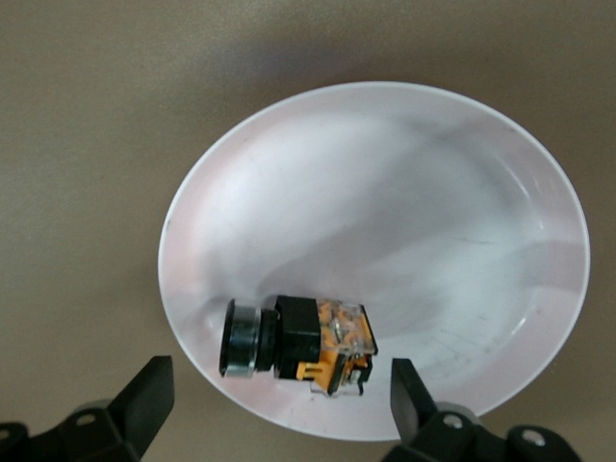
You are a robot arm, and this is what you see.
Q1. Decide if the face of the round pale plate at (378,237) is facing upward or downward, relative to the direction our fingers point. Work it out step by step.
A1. Normal (right, down, forward): (-0.08, 0.44, -0.89)
Fingers: (0.00, -0.11, 0.99)
Result: downward

